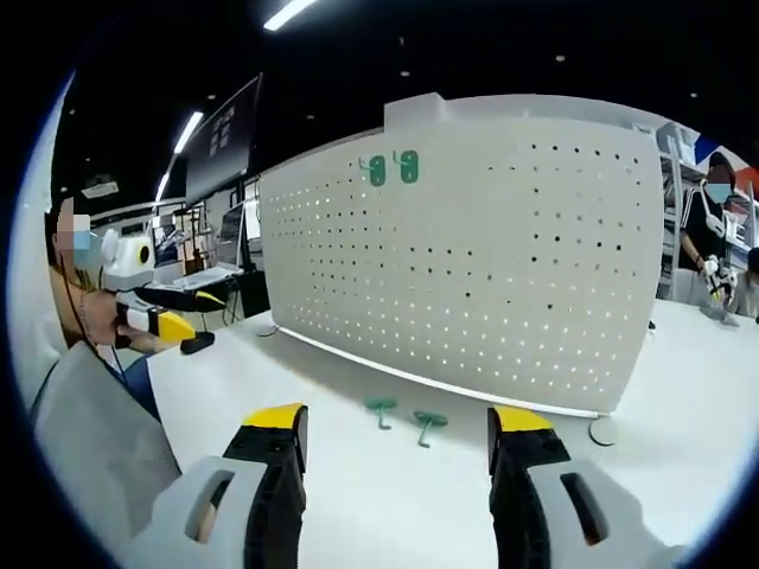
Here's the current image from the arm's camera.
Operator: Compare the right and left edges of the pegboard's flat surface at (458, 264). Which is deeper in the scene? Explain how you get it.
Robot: Normal (right, down, forward): (-0.57, 0.23, -0.79)
Result: left
